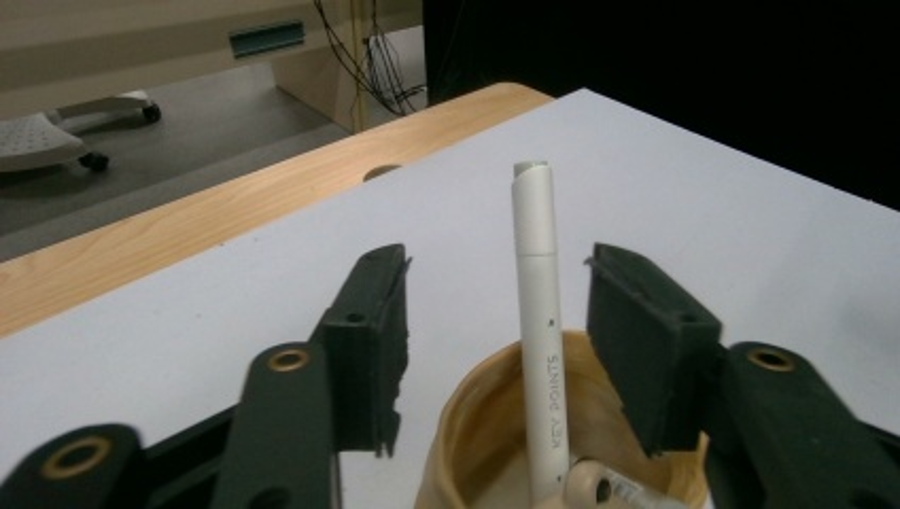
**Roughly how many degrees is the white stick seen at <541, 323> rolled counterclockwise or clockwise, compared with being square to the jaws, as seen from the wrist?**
counterclockwise by 3°

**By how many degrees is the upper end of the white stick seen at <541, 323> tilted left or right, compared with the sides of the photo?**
left by 3°

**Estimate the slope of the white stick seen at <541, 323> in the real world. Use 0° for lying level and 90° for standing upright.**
41°

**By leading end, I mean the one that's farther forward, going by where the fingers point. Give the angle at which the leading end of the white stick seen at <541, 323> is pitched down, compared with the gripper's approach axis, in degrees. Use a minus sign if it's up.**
-65

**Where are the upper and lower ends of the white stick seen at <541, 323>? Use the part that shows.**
<532, 161> and <550, 504>

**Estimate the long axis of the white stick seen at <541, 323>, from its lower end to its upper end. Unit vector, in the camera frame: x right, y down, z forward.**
x=-0.03, y=-0.99, z=0.11

